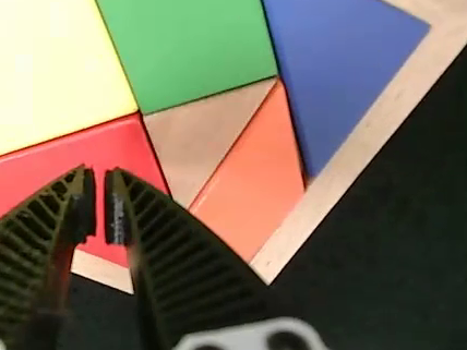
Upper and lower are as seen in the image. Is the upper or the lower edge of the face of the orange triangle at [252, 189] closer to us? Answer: The upper edge
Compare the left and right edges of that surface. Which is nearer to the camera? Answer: The left edge
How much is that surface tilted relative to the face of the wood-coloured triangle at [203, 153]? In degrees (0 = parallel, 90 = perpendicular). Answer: 2 degrees
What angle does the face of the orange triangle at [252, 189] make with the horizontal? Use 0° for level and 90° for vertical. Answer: 2 degrees
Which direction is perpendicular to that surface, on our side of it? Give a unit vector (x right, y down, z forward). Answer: x=0.17, y=0.54, z=-0.82
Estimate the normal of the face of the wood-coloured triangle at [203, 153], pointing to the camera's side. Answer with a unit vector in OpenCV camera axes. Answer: x=0.15, y=0.52, z=-0.84
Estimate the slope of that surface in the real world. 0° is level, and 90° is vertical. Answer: 3 degrees
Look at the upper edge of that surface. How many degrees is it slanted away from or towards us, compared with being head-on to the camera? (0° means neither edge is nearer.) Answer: 29 degrees towards us
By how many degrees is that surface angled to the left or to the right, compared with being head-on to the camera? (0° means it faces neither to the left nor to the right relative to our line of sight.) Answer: 6 degrees to the right
